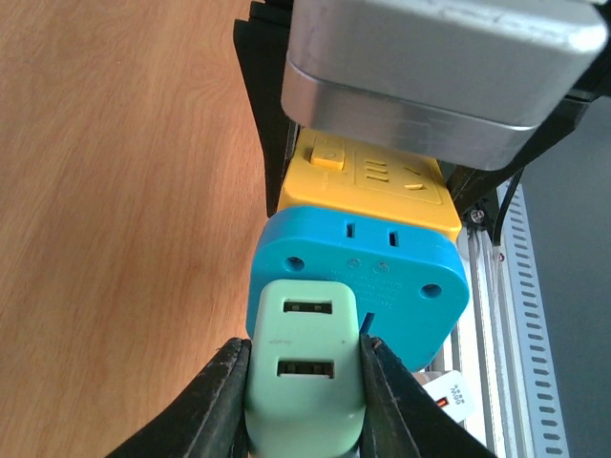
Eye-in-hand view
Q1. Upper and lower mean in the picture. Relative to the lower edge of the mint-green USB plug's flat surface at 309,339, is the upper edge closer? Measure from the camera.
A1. No

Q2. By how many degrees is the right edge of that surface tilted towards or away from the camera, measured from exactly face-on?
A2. 4° away

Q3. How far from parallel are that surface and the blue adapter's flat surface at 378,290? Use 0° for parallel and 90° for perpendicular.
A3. 84°

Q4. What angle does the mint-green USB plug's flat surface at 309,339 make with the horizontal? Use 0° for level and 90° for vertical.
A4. 31°

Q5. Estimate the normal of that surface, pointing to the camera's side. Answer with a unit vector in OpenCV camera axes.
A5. [0.05, -0.76, -0.65]

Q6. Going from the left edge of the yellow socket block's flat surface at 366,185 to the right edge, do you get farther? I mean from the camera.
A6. Yes

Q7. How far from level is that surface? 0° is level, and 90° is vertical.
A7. 27°

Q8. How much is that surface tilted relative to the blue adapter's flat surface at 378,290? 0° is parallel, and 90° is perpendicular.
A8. 85°

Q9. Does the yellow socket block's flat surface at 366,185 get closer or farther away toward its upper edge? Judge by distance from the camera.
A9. Farther away

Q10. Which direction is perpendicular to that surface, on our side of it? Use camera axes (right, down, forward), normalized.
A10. [0.18, -0.74, -0.64]

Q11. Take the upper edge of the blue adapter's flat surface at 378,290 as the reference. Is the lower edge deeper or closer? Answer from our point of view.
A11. Deeper

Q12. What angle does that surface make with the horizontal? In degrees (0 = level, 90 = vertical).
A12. 62°

